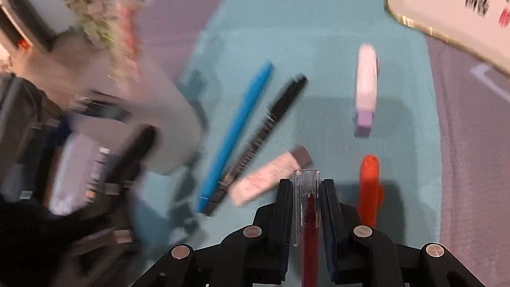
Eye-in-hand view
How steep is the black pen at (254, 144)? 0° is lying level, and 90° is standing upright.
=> 2 degrees
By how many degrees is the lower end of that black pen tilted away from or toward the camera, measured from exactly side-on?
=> 7 degrees toward
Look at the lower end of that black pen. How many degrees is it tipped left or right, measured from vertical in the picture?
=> 36 degrees left
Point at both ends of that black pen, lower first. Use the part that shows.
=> (206, 214) and (304, 75)
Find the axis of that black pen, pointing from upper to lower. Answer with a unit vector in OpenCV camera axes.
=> x=-0.58, y=0.81, z=-0.12
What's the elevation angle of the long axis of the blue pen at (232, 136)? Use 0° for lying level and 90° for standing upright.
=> 1 degree
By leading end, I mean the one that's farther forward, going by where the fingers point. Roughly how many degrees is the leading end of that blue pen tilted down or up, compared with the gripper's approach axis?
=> 52 degrees up
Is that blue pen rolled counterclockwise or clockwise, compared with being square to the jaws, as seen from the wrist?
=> clockwise
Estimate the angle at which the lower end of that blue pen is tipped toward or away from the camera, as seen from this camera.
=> 14 degrees toward
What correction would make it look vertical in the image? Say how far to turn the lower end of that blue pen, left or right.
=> turn it 25 degrees right
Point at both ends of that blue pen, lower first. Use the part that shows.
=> (199, 212) and (270, 62)
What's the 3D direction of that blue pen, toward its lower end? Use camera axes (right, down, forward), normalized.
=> x=-0.40, y=0.89, z=-0.23
